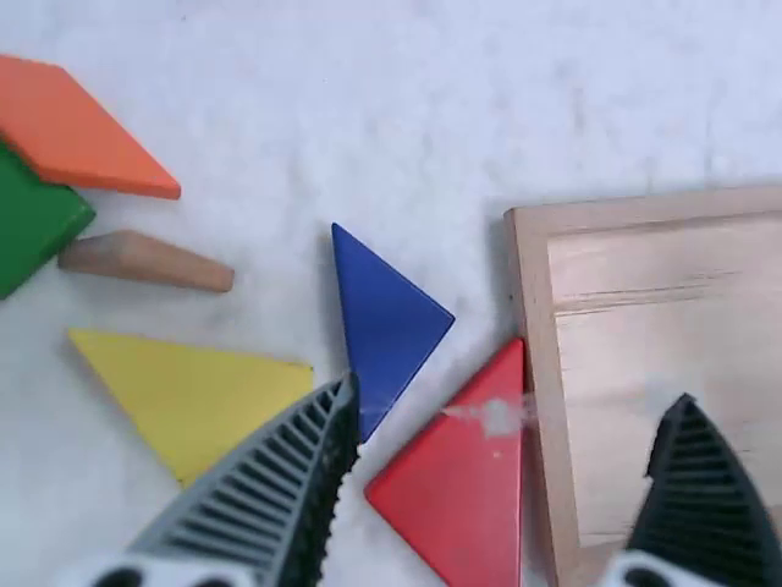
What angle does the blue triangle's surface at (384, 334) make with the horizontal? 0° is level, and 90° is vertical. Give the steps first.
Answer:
Normal (right, down, forward): (0.15, -0.09, -0.98)
Up: (0.15, -0.09, -0.99)
Result: 0 degrees
